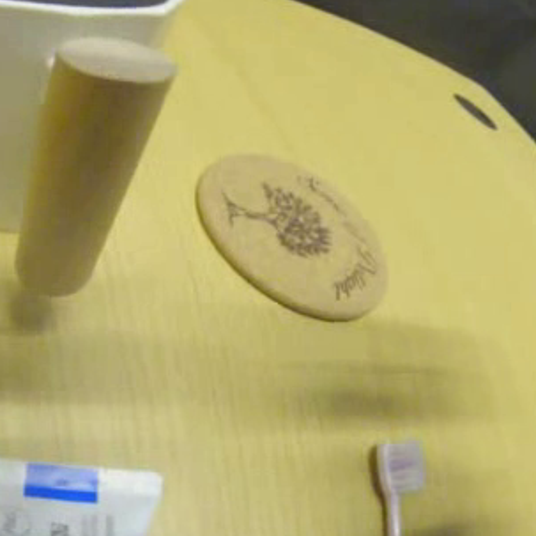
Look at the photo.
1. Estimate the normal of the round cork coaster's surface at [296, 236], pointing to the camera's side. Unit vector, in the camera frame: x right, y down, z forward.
x=0.51, y=-0.55, z=-0.67
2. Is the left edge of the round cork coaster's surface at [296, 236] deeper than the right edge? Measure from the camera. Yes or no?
no
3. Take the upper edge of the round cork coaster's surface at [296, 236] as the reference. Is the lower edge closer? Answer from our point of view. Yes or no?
yes
